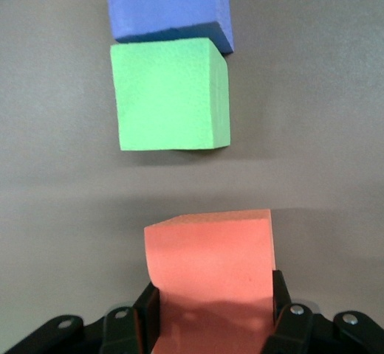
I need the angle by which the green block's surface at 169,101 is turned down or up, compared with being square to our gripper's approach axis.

1 deg down

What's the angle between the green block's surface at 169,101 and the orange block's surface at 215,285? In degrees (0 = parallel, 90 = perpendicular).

8 deg

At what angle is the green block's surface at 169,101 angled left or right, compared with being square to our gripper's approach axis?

9 deg left

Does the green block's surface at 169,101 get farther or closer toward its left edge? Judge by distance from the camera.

farther

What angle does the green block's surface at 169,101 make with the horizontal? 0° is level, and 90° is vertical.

1 deg

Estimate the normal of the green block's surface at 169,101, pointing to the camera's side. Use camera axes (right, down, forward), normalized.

[-0.30, 0.13, -0.95]

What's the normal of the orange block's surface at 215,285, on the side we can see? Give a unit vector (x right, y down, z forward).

[-0.28, -0.02, -0.96]

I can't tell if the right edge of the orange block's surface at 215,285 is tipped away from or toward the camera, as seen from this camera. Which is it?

toward

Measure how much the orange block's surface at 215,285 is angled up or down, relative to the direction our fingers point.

8 deg up

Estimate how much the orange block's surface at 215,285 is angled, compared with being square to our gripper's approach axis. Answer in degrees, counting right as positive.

-8

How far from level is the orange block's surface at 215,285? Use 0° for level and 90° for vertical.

9 deg

